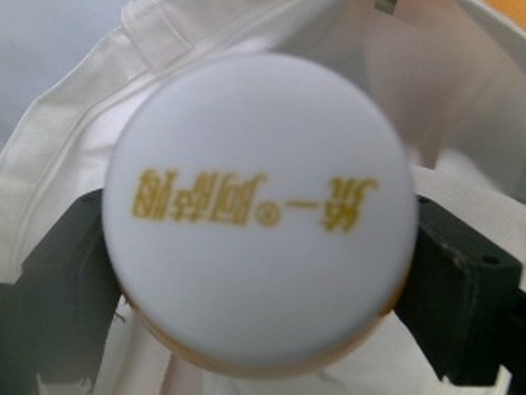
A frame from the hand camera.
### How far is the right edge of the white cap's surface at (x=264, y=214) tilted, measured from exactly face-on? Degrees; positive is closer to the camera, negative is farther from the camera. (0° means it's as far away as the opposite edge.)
-4

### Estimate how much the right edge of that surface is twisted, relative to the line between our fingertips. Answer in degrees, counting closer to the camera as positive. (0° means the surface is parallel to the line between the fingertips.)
4

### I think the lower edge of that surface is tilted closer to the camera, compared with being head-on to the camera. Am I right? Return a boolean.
True

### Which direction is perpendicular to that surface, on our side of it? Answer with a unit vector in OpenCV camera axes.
[0.06, -0.20, -0.98]

